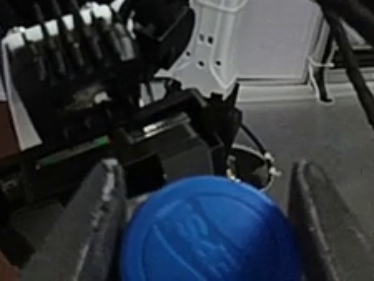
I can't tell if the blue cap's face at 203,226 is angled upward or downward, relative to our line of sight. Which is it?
up
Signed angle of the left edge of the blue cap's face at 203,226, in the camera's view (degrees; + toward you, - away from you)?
4
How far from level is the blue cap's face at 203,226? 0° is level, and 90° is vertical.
33°
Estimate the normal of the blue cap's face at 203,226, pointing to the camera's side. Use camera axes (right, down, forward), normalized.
x=0.05, y=-0.31, z=-0.95
